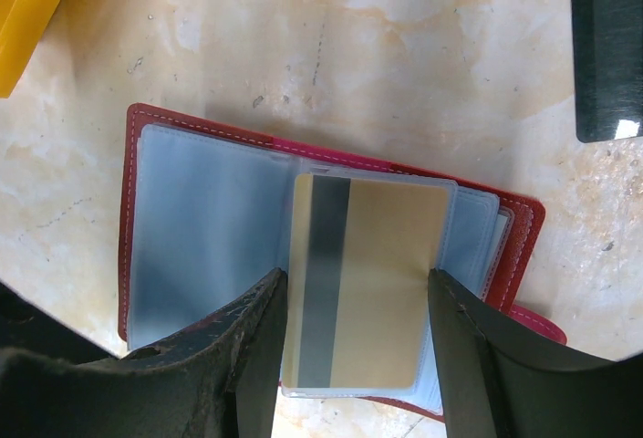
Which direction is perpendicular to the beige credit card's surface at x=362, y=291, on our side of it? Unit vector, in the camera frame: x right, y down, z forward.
(-0.06, 0.27, -0.96)

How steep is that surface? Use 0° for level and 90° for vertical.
21°

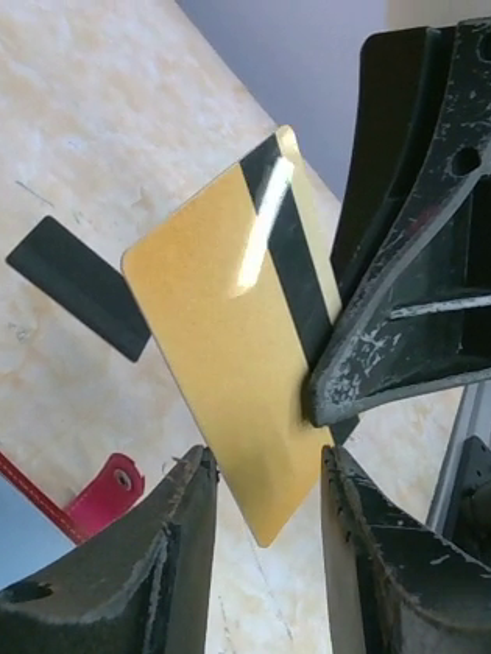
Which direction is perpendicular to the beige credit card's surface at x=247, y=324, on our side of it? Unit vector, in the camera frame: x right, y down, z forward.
(0.73, 0.14, -0.66)

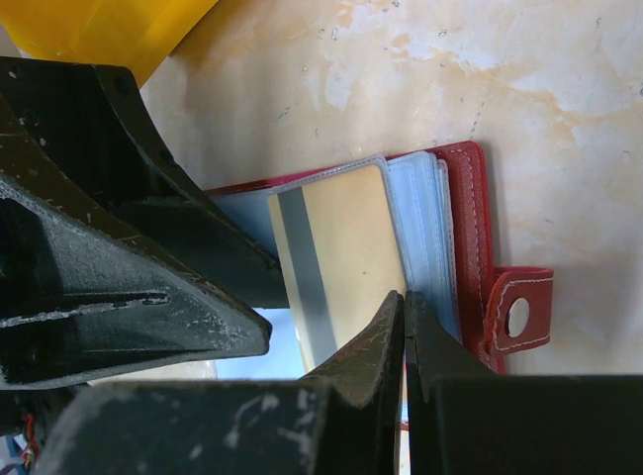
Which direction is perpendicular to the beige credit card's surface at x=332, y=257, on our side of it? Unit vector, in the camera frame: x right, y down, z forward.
(-0.64, 0.11, -0.76)

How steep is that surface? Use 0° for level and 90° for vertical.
3°

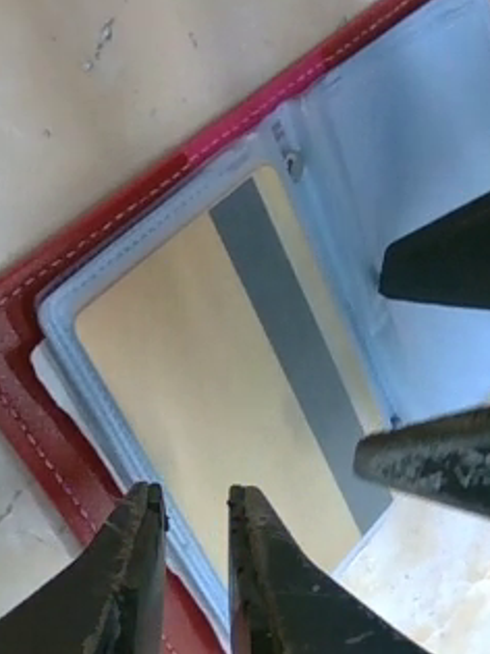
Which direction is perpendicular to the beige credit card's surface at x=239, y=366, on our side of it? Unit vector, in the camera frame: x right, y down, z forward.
(0.68, 0.13, -0.72)

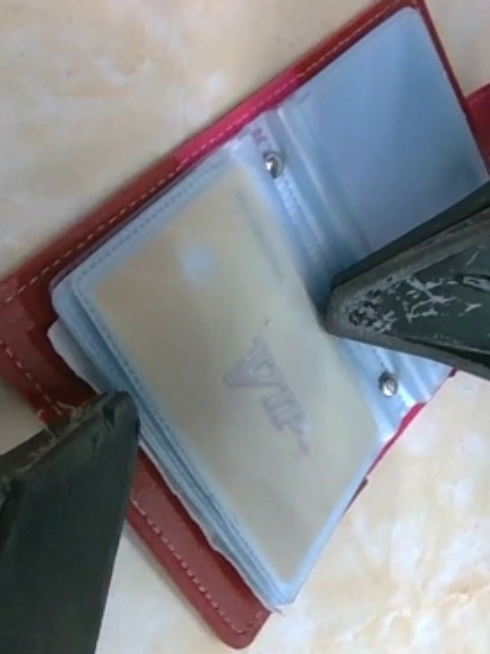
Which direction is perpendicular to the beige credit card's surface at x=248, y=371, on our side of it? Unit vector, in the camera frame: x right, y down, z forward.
(0.63, -0.03, -0.77)

